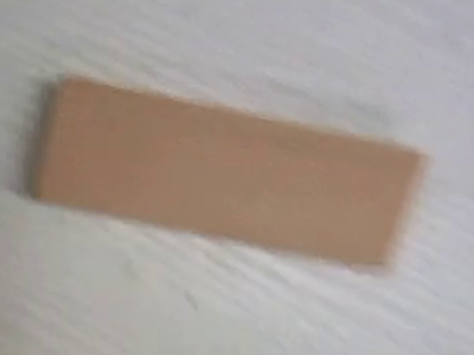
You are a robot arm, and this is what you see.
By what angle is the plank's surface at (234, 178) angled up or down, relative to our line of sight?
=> Down by 3 deg
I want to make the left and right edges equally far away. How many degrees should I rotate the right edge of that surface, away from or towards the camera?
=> Turn it towards the camera by 15 deg
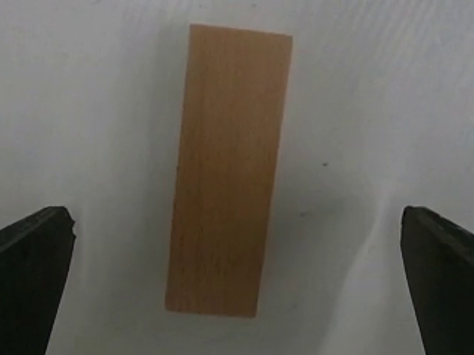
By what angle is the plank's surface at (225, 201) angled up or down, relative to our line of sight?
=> Down by 19 deg
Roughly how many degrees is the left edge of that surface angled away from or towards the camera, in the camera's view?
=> Towards by 1 deg
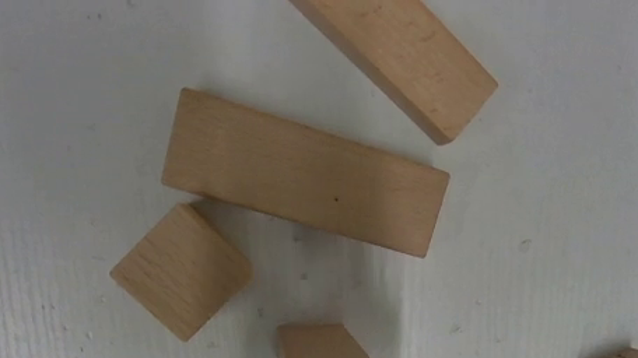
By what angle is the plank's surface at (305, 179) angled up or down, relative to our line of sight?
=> Up by 3 deg
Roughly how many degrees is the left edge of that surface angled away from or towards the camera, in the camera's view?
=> Towards by 6 deg
